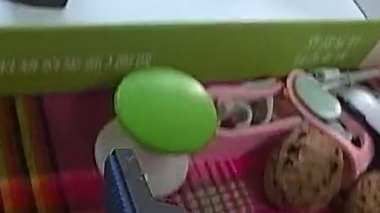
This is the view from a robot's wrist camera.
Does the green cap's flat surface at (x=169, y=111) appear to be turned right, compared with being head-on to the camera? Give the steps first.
Normal (right, down, forward): (0.35, -0.59, -0.73)
Result: yes

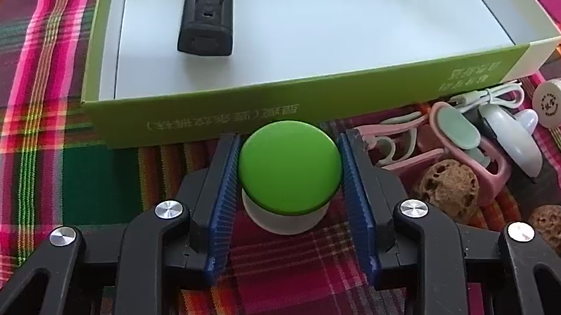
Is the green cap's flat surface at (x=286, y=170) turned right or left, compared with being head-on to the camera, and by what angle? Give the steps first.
Normal (right, down, forward): (0.00, -0.31, -0.95)
Result: 1 degree right

